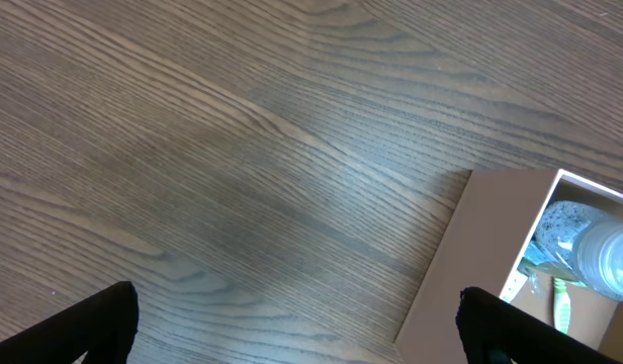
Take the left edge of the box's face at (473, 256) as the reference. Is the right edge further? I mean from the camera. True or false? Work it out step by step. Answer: Normal (right, down, forward): x=-0.92, y=-0.39, z=-0.04
Result: false
